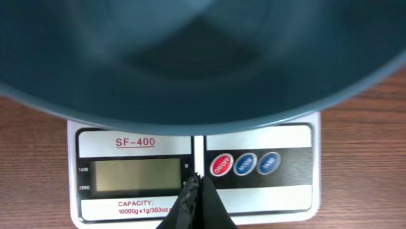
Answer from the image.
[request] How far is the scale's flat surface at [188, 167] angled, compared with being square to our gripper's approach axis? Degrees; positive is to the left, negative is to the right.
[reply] -4
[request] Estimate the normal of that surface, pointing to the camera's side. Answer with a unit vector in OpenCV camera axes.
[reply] [0.06, 0.01, -1.00]
